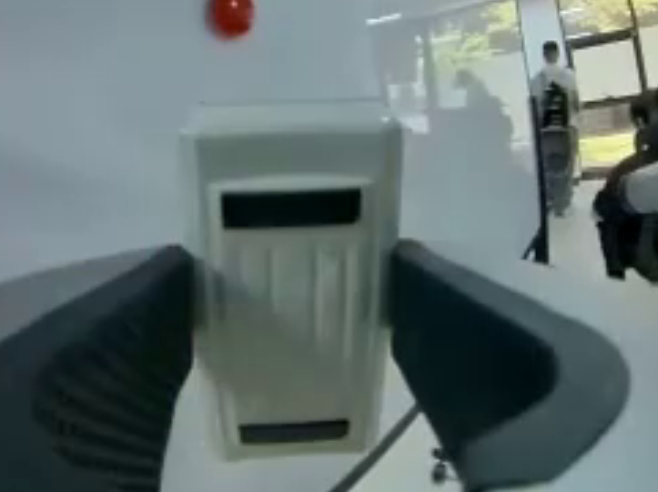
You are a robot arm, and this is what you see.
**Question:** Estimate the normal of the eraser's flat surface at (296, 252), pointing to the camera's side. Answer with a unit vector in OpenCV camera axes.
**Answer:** [0.14, 0.47, -0.87]

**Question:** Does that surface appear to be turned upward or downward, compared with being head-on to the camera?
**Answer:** Down.

